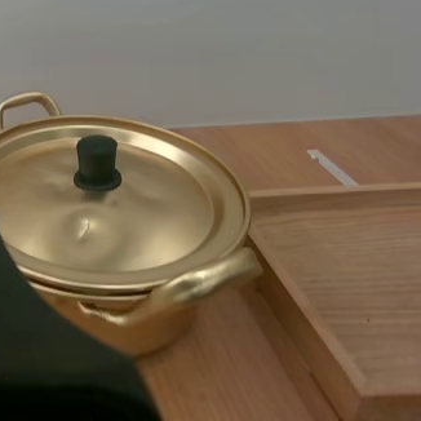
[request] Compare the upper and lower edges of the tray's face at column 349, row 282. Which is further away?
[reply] upper
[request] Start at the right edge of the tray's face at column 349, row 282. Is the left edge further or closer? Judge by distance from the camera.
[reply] closer
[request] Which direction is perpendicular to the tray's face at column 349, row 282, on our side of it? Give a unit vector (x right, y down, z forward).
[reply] x=0.15, y=-0.81, z=-0.57
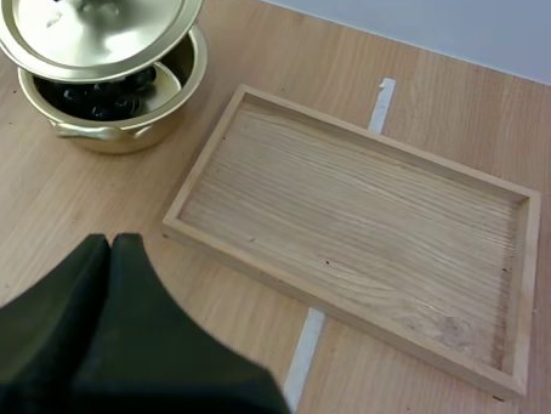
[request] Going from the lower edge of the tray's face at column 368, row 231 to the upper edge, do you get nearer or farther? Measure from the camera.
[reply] farther
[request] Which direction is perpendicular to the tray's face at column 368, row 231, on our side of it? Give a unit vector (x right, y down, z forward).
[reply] x=0.15, y=-0.43, z=-0.89
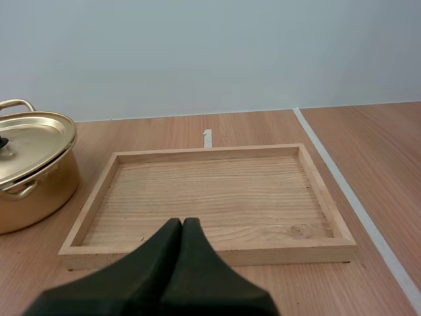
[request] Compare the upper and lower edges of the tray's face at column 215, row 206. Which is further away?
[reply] upper
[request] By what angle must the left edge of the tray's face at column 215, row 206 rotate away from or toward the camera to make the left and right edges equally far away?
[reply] turn it 4° toward the camera
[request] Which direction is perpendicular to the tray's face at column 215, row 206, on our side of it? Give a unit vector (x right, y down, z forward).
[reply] x=-0.07, y=-0.80, z=-0.60
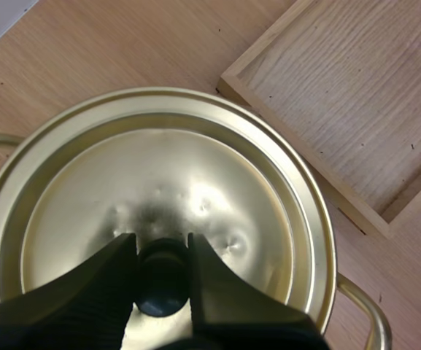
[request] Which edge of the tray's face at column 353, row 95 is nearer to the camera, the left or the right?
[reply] left
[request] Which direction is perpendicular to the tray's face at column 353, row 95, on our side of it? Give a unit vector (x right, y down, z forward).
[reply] x=0.08, y=-0.04, z=-1.00
